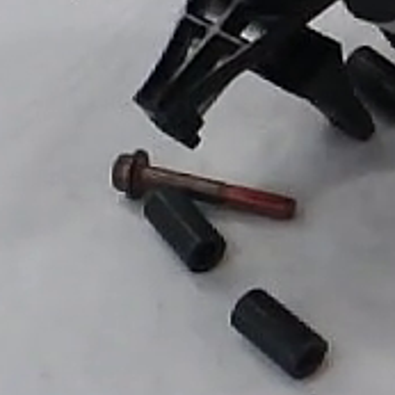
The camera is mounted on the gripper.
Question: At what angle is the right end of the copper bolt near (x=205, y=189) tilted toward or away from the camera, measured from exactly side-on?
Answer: Toward by 20 deg.

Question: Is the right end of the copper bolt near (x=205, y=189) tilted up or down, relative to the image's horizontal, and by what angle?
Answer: Down by 13 deg.

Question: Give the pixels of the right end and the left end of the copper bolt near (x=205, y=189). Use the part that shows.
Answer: (x=296, y=210) and (x=112, y=167)

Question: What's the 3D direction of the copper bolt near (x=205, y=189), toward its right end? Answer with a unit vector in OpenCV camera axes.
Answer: x=0.91, y=0.21, z=-0.35

